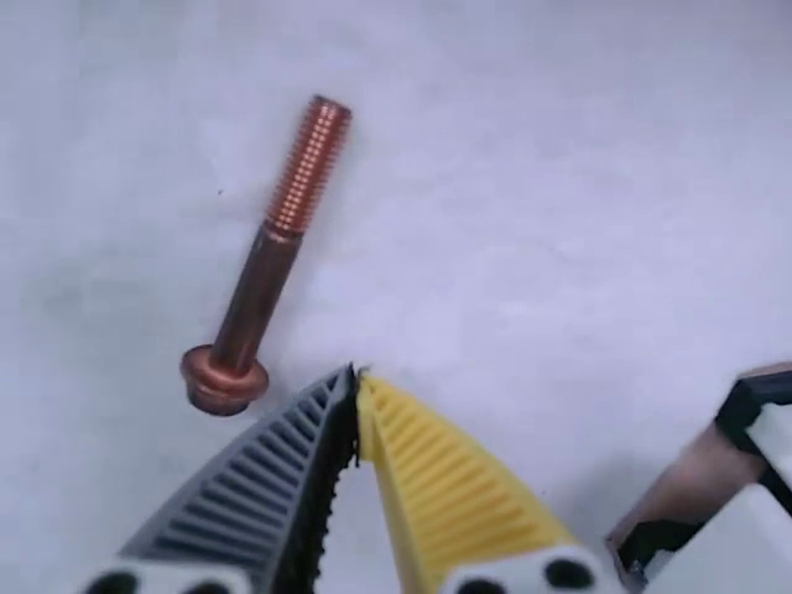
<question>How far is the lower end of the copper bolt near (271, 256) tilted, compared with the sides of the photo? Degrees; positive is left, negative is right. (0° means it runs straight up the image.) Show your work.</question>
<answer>Ends: lower (209, 413); upper (332, 101)
Result: 22</answer>
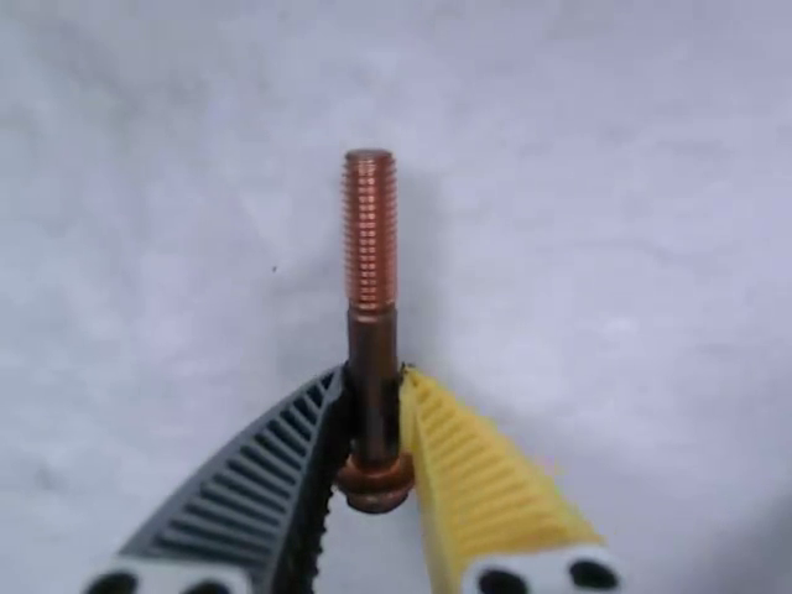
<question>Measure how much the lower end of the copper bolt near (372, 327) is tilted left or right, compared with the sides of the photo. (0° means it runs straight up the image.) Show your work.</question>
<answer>Ends: lower (378, 512); upper (366, 149)
Result: 2 deg right.</answer>
